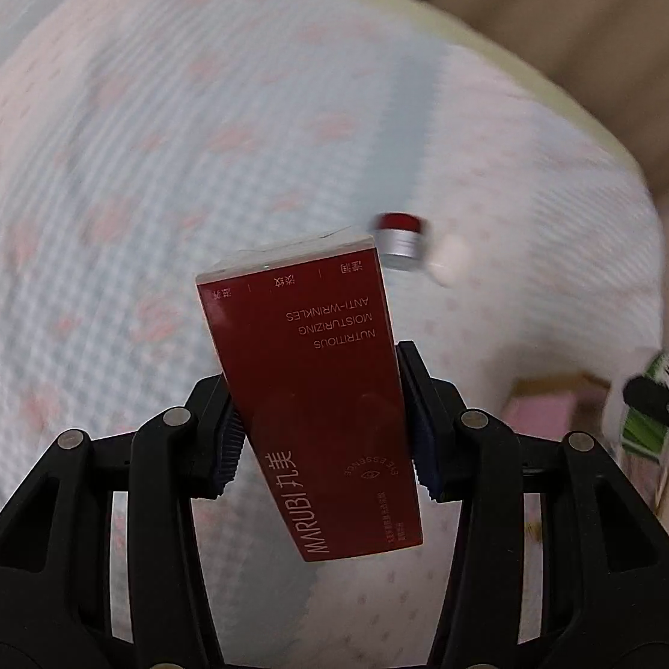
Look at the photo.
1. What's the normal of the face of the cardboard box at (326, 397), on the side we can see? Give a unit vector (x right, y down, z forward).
[0.01, 0.35, -0.94]
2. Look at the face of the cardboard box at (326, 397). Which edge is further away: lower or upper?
the lower edge
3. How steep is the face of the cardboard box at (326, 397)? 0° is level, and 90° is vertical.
30 degrees
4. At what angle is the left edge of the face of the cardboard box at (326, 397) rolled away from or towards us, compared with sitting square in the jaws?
away from us by 1 degree
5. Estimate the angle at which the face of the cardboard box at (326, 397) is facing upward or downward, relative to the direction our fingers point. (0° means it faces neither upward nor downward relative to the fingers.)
upward by 7 degrees
